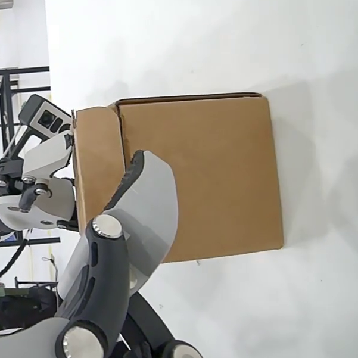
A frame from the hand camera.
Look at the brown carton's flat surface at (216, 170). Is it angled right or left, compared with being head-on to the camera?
Right
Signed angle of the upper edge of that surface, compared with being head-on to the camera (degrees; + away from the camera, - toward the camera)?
-2
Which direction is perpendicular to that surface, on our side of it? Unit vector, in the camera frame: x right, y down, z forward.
(0.52, 0.06, -0.85)
